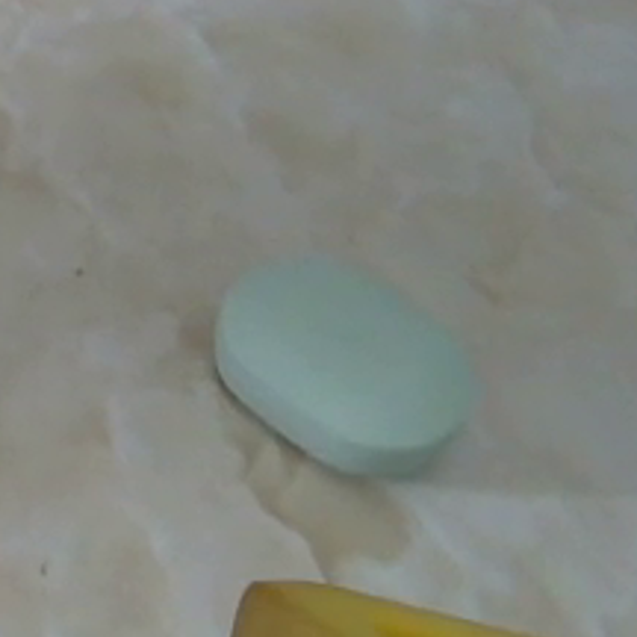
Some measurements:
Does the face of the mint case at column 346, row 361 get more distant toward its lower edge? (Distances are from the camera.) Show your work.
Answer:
Normal (right, down, forward): (0.12, -0.47, -0.88)
Result: nope
